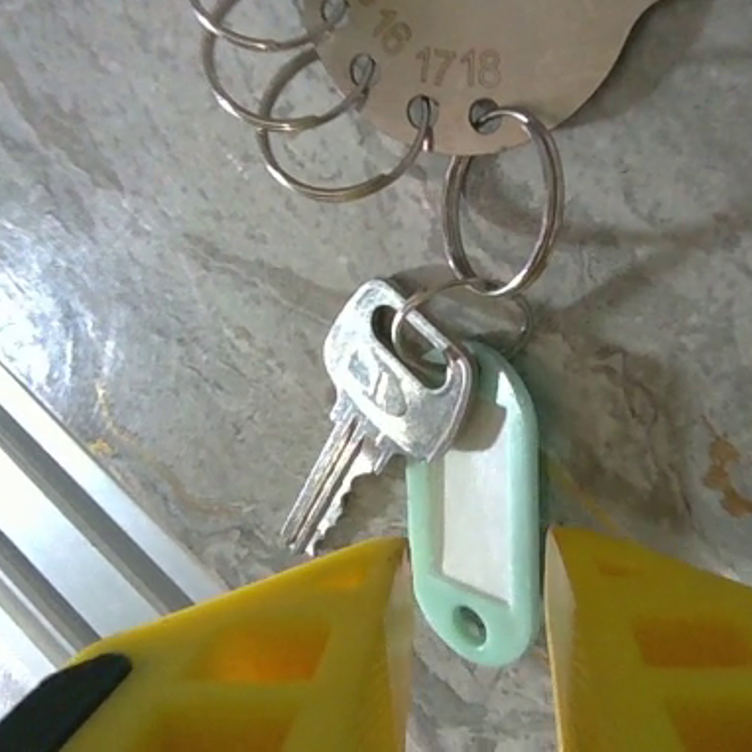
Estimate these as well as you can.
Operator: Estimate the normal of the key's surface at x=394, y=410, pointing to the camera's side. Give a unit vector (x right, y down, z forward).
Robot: x=-0.56, y=0.35, z=-0.75
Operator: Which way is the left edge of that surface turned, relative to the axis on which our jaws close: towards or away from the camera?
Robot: away from the camera
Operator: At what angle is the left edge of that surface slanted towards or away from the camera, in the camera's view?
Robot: away from the camera by 36 degrees
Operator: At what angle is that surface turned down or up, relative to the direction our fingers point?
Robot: up by 9 degrees
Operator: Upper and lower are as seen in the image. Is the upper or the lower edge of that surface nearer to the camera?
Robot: the upper edge
